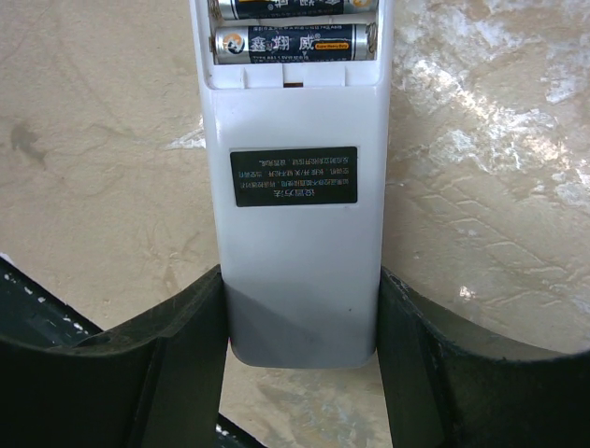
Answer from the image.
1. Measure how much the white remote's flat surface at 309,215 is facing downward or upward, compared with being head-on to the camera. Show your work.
Normal (right, down, forward): x=-0.07, y=0.33, z=-0.94
Result: downward by 18 degrees
